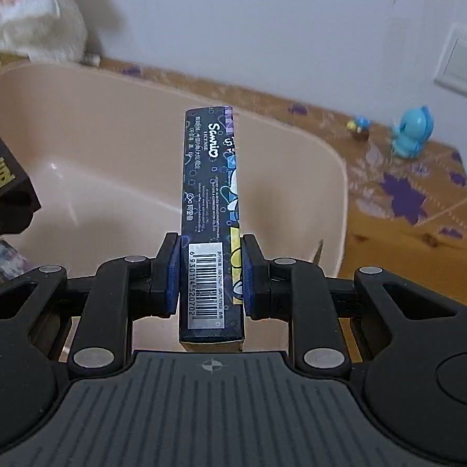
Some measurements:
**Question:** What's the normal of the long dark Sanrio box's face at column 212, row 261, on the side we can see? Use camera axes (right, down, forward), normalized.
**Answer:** x=-0.06, y=-0.48, z=-0.87

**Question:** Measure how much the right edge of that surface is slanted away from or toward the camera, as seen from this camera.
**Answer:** 6° toward the camera

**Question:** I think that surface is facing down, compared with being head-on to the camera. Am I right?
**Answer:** no

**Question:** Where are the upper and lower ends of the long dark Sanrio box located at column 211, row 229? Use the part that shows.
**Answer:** column 207, row 106 and column 215, row 351

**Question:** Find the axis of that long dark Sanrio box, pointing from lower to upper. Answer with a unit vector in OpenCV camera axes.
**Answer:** x=-0.06, y=-0.87, z=0.48

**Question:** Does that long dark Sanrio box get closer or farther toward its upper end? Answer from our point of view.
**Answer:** farther

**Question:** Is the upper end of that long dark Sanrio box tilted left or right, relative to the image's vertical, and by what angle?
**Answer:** 2° left

